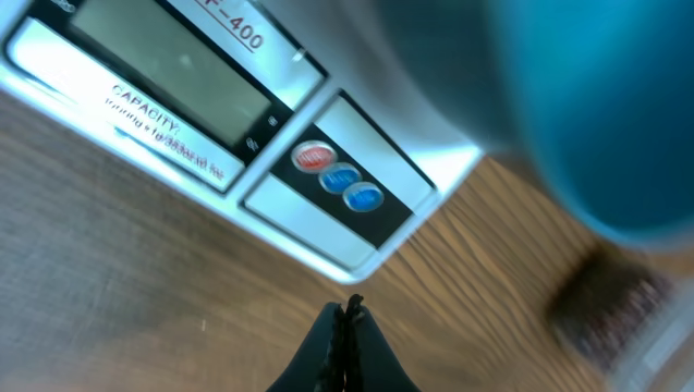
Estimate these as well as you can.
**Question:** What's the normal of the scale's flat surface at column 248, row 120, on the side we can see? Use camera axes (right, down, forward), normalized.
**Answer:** (0.35, 0.46, -0.82)

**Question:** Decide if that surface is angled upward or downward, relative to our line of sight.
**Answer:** downward

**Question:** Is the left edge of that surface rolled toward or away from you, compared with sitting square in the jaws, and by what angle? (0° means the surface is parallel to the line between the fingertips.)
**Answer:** 21 deg toward me

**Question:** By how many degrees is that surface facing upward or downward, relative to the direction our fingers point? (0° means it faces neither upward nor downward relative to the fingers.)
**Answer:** 3 deg downward

